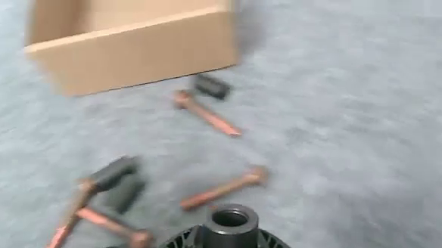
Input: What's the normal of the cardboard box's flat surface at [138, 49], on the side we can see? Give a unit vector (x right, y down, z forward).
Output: [0.09, 0.82, -0.56]
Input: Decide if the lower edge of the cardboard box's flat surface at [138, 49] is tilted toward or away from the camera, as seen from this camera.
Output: Away from the camera
